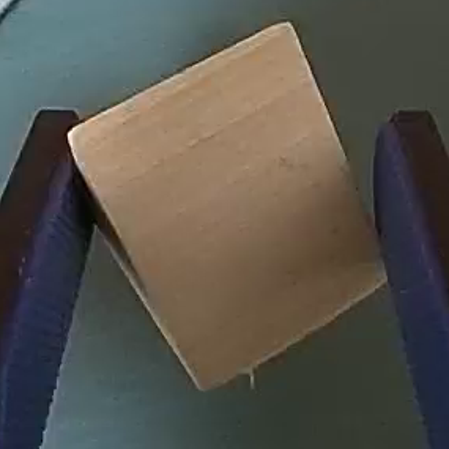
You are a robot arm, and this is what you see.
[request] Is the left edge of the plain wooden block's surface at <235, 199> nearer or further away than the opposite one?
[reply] Nearer.
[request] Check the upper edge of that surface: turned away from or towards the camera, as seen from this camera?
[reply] Towards.
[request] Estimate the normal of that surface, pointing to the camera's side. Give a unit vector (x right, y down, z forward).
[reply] (0.25, 0.21, -0.95)
